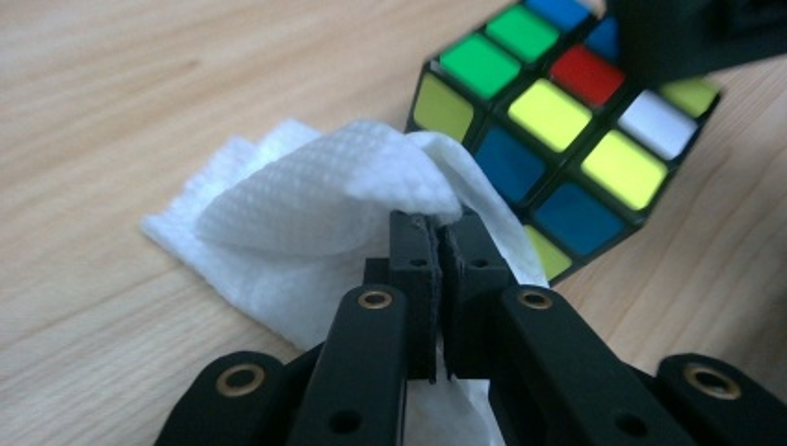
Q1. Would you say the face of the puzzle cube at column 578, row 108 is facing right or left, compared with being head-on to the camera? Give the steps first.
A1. Normal (right, down, forward): (0.12, -0.44, -0.89)
Result: right

